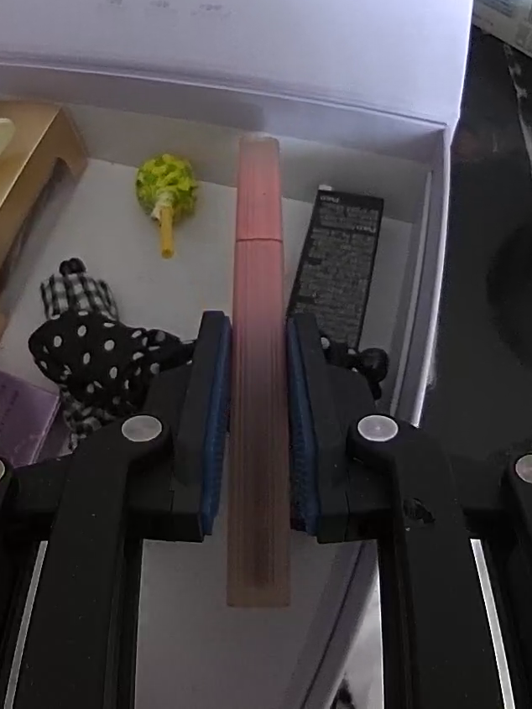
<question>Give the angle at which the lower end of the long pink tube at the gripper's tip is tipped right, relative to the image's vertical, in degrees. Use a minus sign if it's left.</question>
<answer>0</answer>
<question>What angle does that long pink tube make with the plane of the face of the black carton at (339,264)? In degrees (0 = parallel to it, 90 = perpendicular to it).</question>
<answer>2°</answer>
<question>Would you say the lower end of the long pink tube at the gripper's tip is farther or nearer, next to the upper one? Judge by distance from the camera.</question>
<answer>Nearer</answer>
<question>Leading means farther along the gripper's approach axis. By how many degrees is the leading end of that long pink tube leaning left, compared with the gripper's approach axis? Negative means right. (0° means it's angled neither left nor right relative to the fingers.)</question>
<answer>0</answer>
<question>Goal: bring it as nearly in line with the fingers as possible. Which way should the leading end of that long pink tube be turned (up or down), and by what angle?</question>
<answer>Turn it 34° down</answer>
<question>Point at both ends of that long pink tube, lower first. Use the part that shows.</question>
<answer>(257,608) and (260,136)</answer>
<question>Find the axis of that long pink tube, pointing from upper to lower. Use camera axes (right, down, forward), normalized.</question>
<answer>(0.00, 0.92, -0.39)</answer>
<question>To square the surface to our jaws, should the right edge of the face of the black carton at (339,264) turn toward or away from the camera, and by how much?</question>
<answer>Turn it 5° away from the camera</answer>
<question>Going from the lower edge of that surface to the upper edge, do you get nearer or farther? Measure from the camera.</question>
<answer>Farther</answer>
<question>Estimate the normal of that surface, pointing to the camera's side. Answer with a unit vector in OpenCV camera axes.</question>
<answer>(-0.08, -0.35, -0.93)</answer>
